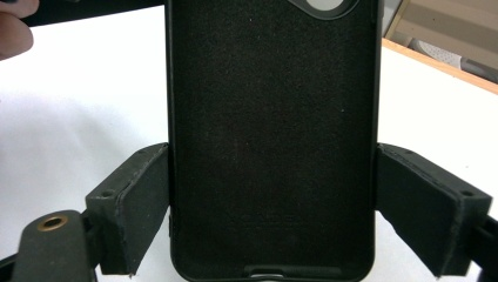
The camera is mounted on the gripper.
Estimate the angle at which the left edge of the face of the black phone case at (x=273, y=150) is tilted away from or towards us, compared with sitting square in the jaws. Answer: 1 deg away
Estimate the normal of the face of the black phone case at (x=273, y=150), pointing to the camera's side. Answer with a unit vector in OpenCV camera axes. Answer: [0.00, -0.12, -0.99]
